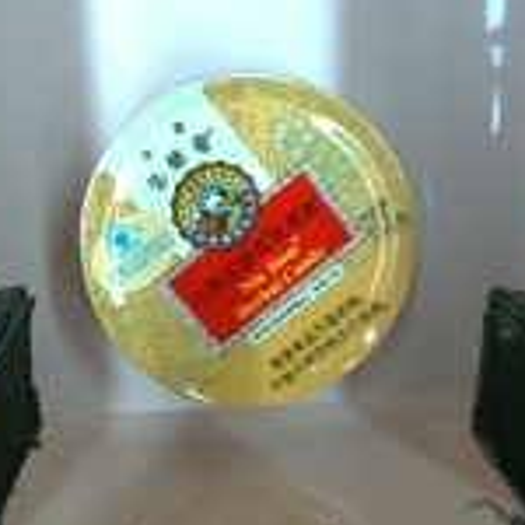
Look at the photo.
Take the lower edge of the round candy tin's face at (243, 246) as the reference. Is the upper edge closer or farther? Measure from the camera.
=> Closer.
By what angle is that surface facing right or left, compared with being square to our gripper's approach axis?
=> 3° right.
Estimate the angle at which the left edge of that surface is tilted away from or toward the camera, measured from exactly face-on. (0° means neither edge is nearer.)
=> 7° toward.
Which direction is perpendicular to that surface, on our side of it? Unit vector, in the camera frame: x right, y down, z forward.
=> [0.15, 0.18, -0.97]
